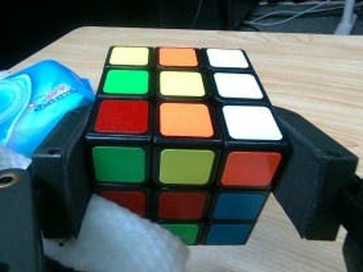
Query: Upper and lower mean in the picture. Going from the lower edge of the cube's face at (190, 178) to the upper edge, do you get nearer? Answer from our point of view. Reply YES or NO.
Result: YES
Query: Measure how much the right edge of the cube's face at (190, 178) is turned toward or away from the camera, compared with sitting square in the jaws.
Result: 0 degrees.
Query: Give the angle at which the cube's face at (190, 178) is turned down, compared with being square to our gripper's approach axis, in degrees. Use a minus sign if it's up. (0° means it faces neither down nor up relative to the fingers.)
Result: 15
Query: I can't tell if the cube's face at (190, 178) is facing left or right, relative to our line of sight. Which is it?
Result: Right.
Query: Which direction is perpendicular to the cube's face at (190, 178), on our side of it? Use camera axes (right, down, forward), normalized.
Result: [0.09, 0.61, -0.79]
